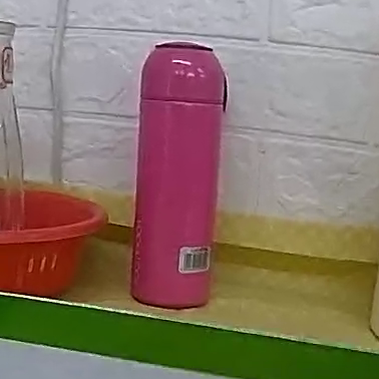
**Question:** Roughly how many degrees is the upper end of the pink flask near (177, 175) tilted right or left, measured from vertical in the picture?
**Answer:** 3° right

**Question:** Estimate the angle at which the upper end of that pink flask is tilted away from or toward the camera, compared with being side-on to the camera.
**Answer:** 6° toward the camera

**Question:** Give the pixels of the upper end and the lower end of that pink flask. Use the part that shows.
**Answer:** (182, 42) and (169, 308)

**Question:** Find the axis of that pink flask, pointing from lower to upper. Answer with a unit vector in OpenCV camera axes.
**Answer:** [0.06, -0.99, -0.12]

